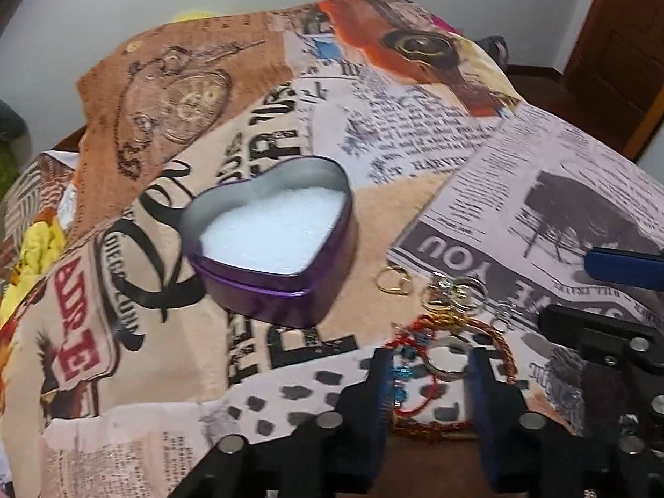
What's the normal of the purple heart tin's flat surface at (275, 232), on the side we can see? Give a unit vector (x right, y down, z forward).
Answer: (-0.19, -0.74, -0.64)
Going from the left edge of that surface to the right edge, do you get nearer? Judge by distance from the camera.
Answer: Yes.
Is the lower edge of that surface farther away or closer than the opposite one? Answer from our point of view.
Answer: Closer.
